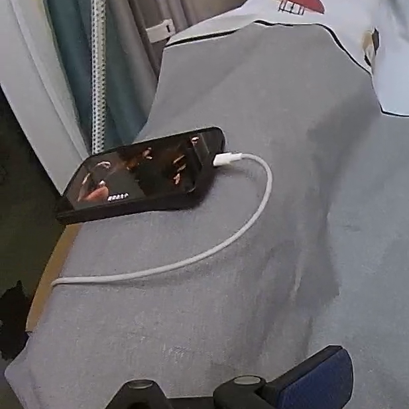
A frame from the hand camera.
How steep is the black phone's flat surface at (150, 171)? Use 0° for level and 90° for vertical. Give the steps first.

Normal (right, down, forward): (-0.41, -0.67, -0.61)
Up: (-0.41, -0.70, -0.59)
Result: 2°

